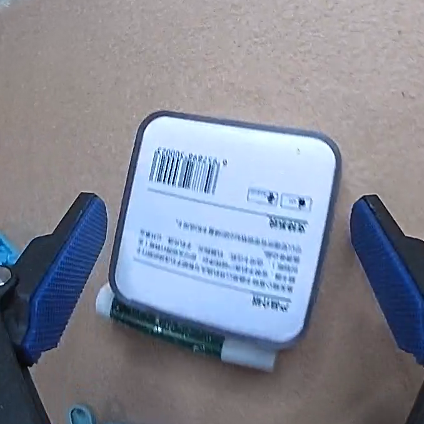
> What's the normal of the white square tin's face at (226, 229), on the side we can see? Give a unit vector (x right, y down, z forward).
(-0.30, 0.01, -0.95)
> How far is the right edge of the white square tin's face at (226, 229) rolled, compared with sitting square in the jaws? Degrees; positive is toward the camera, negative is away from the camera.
15
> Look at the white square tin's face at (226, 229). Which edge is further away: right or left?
The left edge
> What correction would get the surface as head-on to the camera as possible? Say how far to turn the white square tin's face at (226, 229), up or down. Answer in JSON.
{"turn": "up", "degrees": 3}
